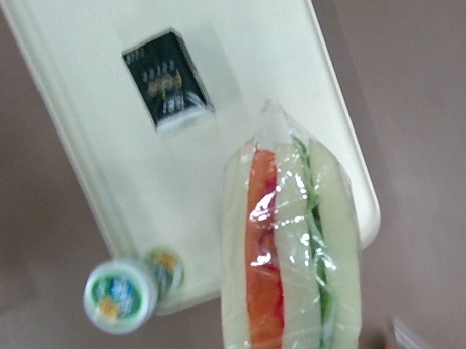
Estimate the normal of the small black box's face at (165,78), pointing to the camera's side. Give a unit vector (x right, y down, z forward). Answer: (-0.23, -0.04, -0.97)
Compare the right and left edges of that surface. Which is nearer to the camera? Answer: the right edge
